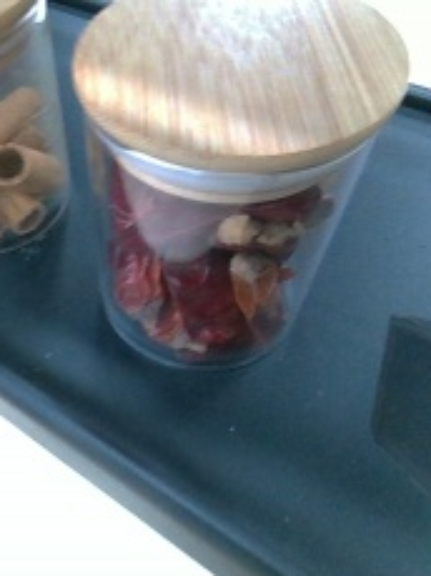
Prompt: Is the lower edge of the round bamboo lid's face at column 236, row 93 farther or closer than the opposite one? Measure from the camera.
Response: Closer.

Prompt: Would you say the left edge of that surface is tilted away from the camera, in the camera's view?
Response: No.

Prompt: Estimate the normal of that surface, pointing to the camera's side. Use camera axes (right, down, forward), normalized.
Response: (0.11, -0.57, -0.82)

